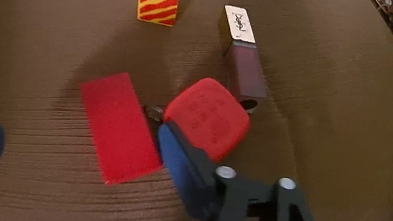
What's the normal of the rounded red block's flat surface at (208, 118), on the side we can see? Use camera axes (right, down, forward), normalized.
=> [0.28, -0.43, -0.86]
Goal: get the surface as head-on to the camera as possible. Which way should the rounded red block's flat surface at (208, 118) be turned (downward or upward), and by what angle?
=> Turn it 25 degrees down
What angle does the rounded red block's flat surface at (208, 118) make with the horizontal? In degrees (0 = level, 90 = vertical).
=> 2 degrees
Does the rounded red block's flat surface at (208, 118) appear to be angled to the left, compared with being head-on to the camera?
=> Nope
